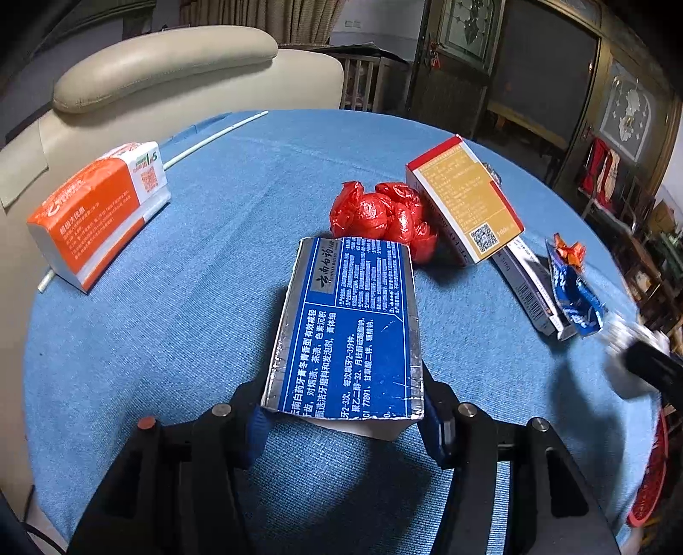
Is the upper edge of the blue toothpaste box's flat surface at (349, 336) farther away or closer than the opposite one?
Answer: Farther away.
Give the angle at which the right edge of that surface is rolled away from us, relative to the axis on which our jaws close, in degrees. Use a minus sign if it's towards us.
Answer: 2
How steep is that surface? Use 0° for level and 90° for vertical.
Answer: 4°.
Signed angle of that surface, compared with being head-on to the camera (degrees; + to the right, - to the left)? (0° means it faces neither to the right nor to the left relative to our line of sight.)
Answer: 5
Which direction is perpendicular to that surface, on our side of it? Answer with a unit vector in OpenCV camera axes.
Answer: [0.06, -0.65, -0.76]
